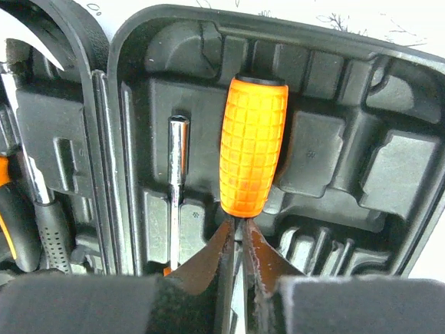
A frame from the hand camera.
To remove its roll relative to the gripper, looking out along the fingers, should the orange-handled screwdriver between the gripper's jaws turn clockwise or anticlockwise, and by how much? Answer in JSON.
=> {"turn": "anticlockwise", "degrees": 7}
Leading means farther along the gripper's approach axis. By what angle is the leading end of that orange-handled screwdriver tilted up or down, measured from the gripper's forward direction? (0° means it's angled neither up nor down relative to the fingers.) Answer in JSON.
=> {"direction": "up", "degrees": 68}
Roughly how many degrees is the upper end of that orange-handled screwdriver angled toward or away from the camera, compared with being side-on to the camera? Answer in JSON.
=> {"direction": "toward", "degrees": 21}
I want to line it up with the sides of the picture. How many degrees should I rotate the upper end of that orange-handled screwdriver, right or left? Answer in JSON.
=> {"turn": "left", "degrees": 7}
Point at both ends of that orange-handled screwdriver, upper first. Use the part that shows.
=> [259, 77] and [241, 217]
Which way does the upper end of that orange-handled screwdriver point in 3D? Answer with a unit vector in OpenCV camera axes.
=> [0.07, -0.91, -0.41]
